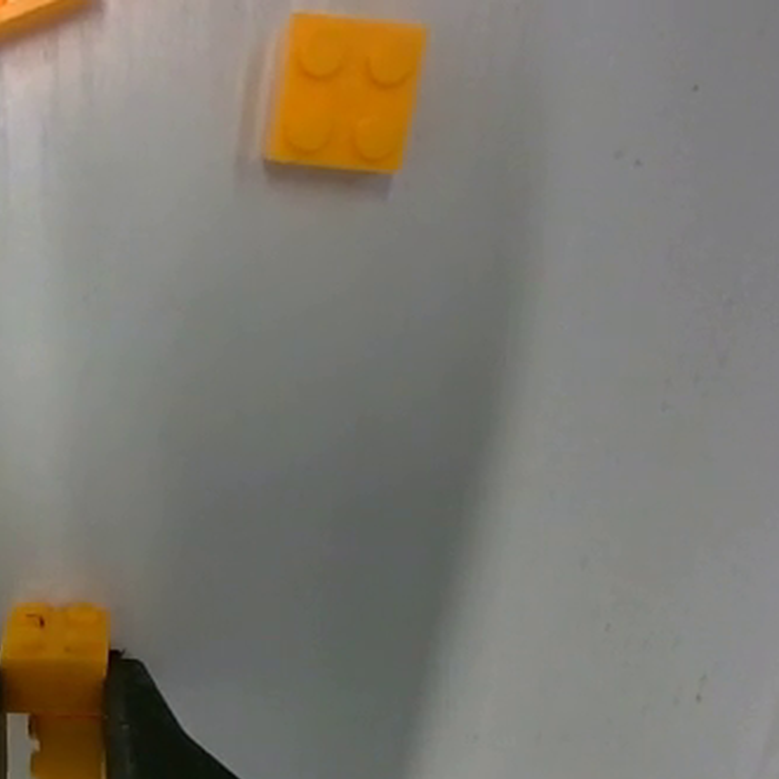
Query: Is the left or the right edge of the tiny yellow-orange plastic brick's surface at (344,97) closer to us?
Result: the left edge
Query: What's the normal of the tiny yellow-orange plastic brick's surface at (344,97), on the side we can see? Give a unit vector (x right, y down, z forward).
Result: [0.23, 0.30, -0.92]
